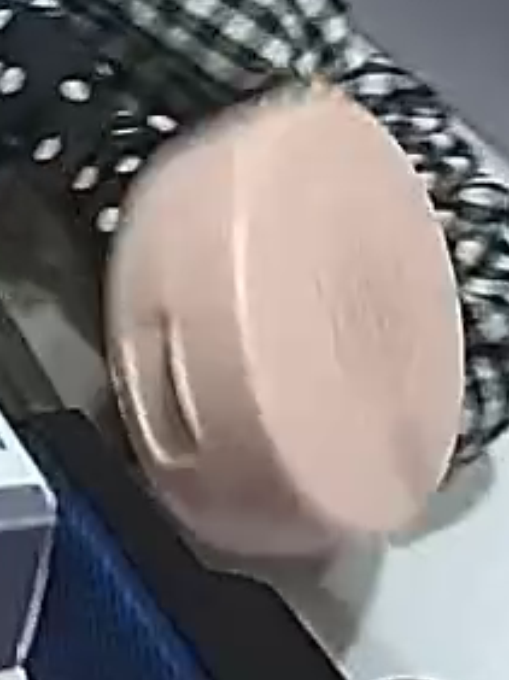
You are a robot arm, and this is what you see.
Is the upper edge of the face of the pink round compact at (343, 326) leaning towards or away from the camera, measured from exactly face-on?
away from the camera
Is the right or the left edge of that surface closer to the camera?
the left edge
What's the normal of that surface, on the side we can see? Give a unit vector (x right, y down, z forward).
(0.71, -0.13, -0.69)
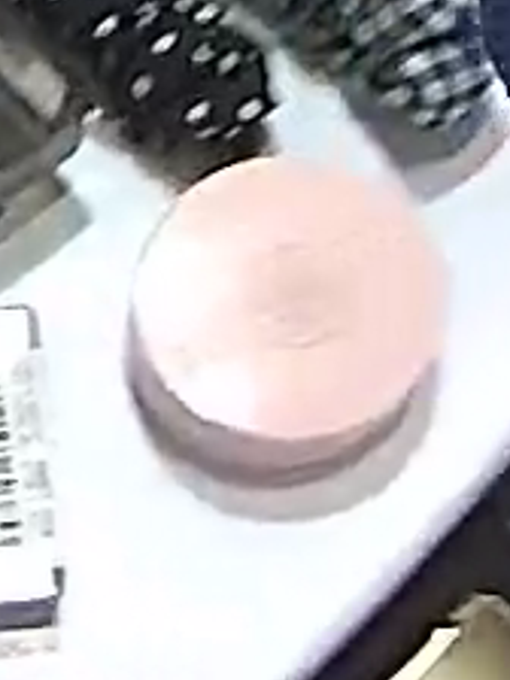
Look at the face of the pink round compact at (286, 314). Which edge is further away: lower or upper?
the upper edge
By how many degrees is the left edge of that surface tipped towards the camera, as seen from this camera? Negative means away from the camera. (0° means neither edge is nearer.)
6
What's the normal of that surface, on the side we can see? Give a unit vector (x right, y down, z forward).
(0.09, -0.27, -0.96)
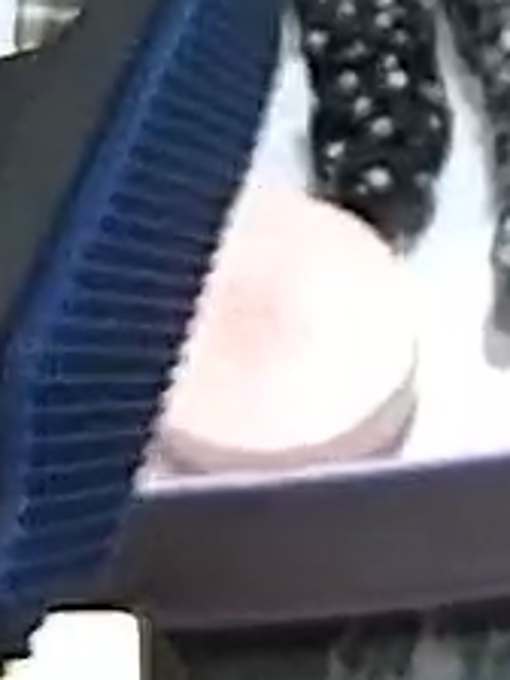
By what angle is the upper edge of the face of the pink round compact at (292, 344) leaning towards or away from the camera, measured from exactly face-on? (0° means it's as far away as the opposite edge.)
25 degrees away from the camera
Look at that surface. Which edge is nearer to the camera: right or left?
the right edge
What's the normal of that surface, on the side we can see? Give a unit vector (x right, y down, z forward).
(-0.16, -0.42, -0.90)
